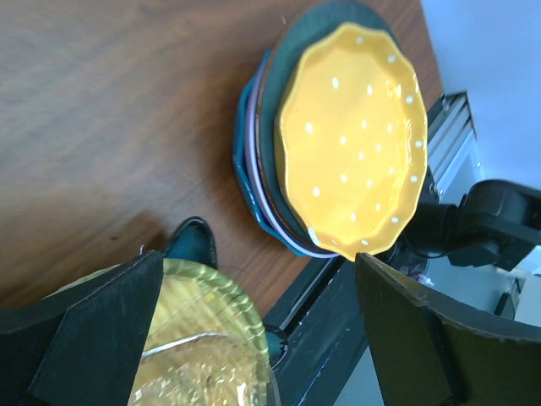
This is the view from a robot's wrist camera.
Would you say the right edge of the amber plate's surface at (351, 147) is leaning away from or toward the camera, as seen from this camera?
Away

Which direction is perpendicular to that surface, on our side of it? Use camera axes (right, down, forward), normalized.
(0.58, 0.10, -0.81)

